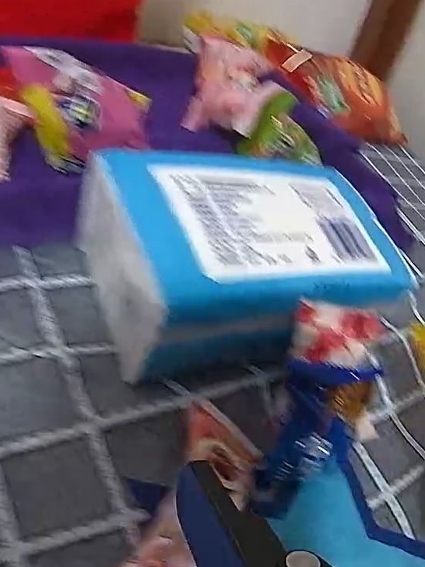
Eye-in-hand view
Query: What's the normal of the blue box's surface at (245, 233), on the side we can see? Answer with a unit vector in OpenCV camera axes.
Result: (0.39, -0.60, -0.70)
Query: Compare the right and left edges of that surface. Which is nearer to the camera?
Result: The left edge.
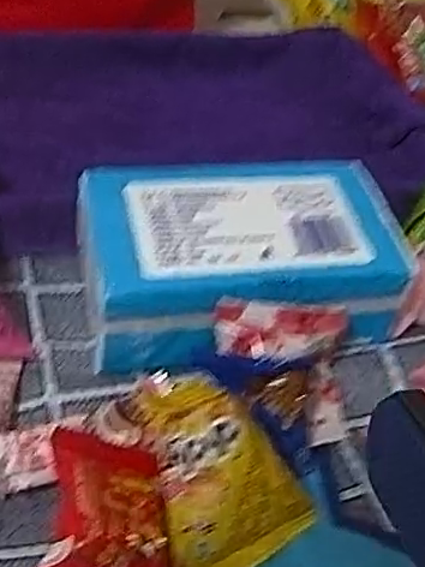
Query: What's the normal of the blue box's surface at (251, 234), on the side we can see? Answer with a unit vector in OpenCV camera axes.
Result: (0.17, -0.65, -0.74)
